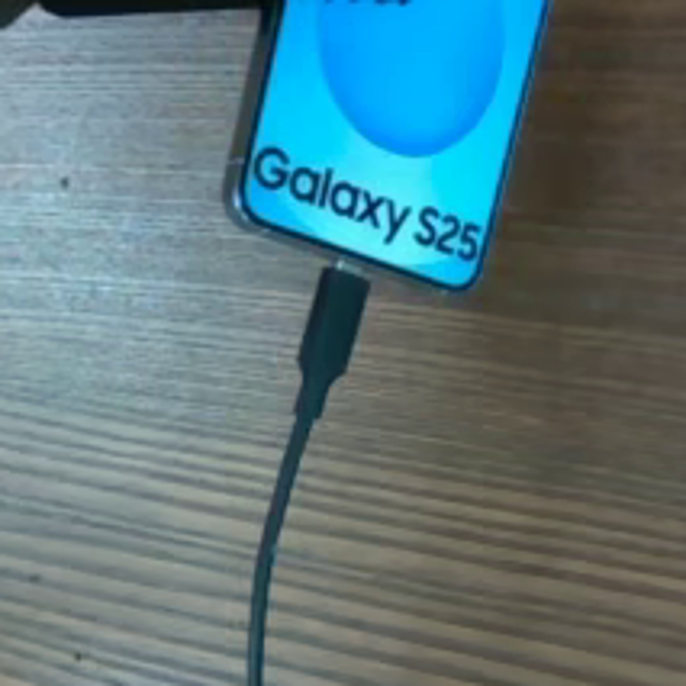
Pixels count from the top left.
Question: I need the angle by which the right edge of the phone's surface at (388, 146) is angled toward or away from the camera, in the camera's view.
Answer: away by 29°

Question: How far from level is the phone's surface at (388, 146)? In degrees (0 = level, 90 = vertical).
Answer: 42°

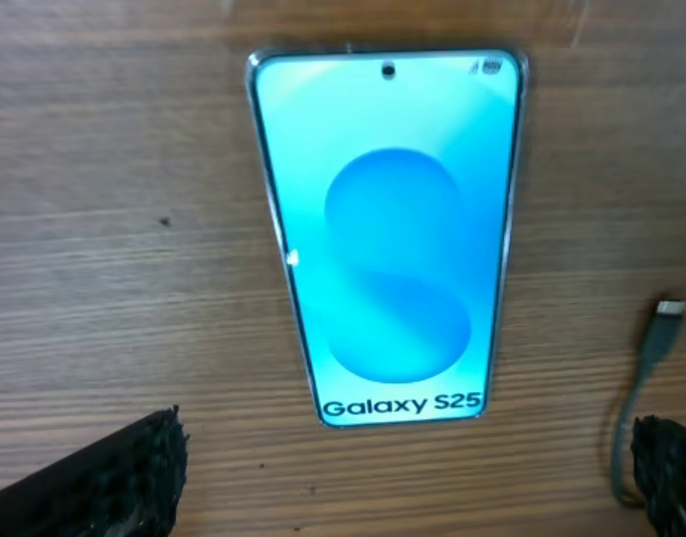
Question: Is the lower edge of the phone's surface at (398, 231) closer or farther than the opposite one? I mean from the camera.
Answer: farther

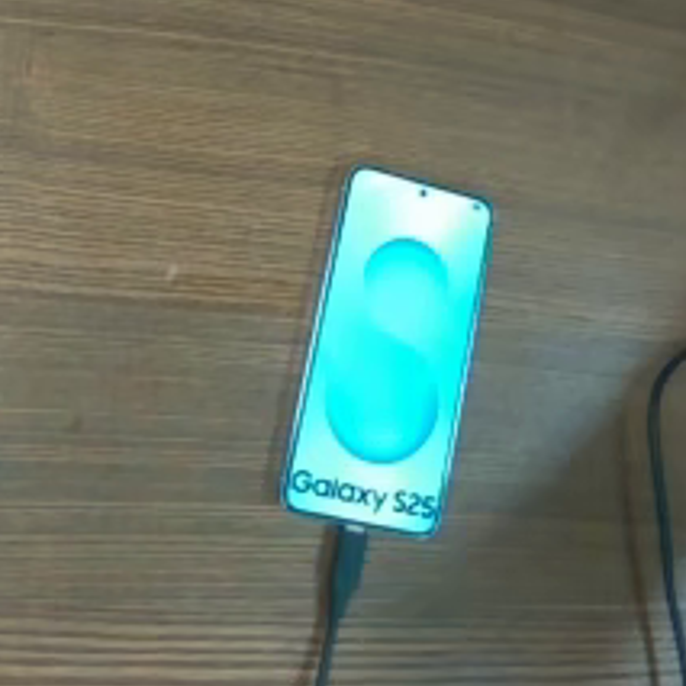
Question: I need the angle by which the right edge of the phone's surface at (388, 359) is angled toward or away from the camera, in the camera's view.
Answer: away by 21°

